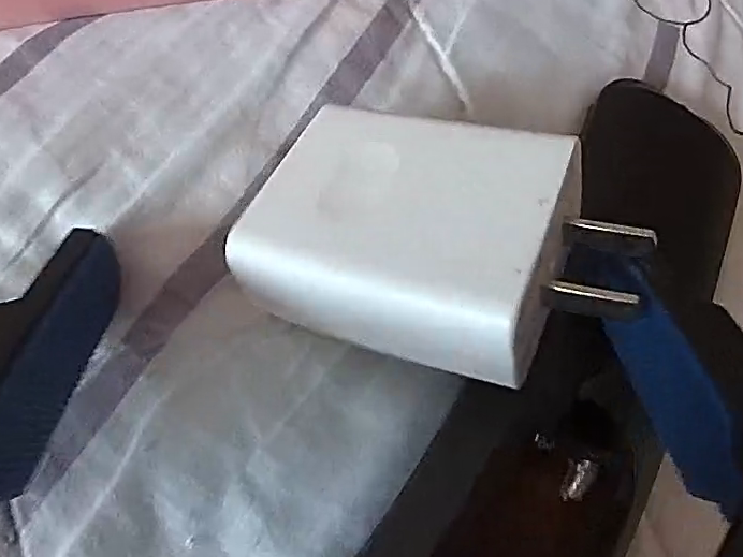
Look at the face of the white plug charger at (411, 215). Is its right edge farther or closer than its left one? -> closer
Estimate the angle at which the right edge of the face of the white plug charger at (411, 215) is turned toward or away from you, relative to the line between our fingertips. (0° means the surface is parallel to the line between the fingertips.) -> toward me by 14 degrees
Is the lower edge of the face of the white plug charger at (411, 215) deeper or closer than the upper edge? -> closer
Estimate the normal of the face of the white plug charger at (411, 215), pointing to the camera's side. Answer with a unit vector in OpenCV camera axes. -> [-0.20, -0.50, -0.84]
